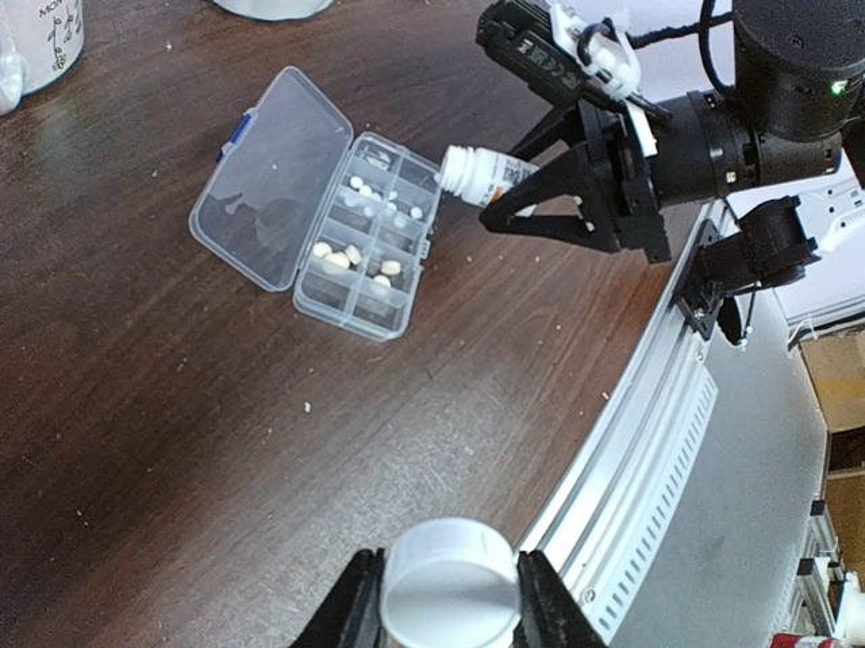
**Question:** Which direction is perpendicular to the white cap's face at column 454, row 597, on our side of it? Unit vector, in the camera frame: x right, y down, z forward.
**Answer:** x=0.00, y=0.12, z=-0.99

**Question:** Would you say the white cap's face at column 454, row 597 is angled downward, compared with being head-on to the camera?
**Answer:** yep

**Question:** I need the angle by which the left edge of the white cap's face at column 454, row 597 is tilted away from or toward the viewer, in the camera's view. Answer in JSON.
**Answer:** {"direction": "toward", "degrees": 4}

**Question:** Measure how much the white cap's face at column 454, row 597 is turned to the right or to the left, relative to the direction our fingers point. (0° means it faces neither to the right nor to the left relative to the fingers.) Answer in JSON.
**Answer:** {"direction": "right", "degrees": 2}

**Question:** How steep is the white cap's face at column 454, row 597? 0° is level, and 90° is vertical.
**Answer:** 37 deg

